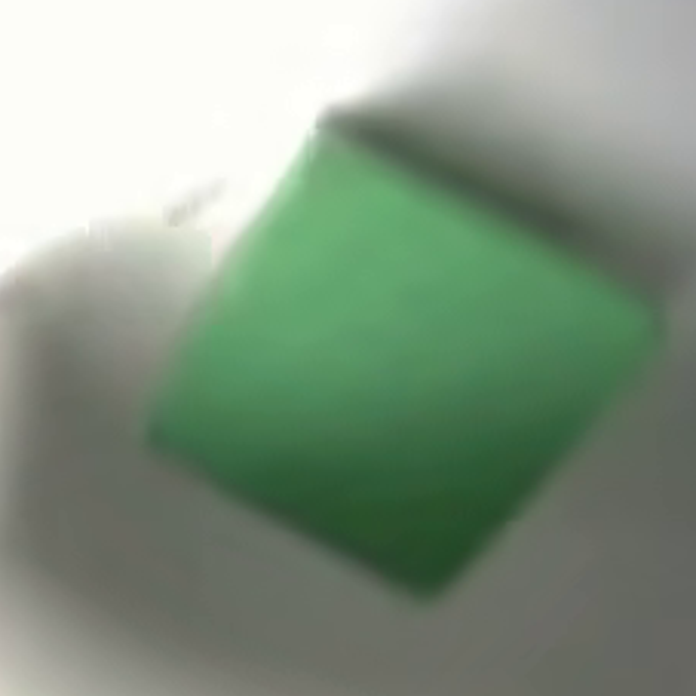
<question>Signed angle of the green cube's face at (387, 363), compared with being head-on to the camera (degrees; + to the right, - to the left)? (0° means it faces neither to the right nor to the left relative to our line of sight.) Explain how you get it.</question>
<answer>Normal (right, down, forward): (0.07, 0.20, -0.98)
Result: 5</answer>
